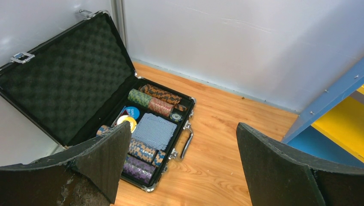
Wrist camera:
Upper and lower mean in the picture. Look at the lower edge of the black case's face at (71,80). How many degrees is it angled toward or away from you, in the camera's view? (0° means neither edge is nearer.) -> 4° away
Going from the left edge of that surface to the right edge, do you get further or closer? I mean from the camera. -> further
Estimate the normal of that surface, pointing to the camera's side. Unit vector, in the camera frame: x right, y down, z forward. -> (0.92, 0.12, -0.38)
